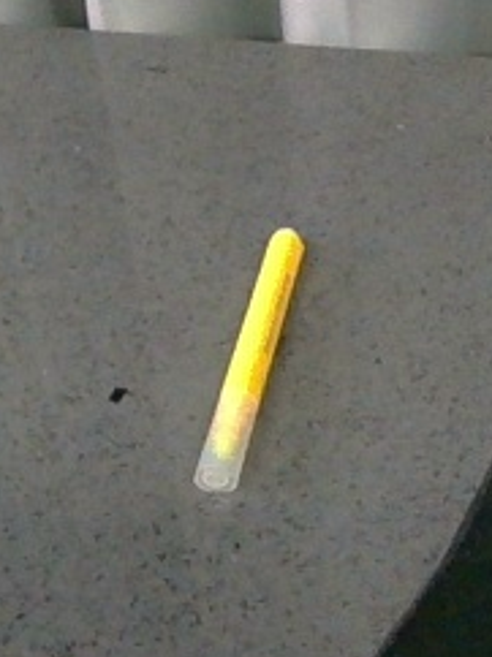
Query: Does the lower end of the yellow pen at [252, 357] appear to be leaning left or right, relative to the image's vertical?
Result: Left
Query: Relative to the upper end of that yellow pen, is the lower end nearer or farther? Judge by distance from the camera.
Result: Nearer
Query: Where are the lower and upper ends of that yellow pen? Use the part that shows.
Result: [212, 492] and [290, 229]
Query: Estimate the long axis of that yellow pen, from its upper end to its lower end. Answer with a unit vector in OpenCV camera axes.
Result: [-0.21, 0.72, -0.66]
